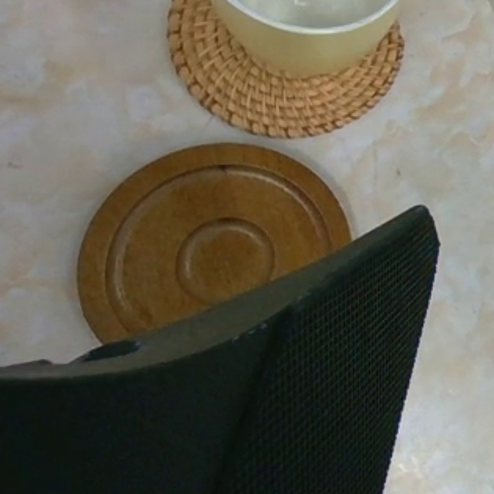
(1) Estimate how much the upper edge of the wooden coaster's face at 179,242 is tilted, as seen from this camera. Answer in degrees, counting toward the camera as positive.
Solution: 0
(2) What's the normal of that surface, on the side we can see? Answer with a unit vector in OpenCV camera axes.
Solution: [-0.01, 0.01, -1.00]
